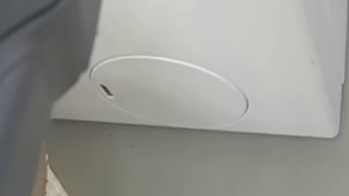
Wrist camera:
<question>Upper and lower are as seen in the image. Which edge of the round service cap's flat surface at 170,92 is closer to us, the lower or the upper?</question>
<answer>Upper</answer>
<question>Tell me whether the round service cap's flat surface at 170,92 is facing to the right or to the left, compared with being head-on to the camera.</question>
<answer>Left</answer>
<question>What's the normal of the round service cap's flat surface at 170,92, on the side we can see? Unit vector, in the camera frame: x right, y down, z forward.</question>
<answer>(-0.20, 0.90, -0.38)</answer>
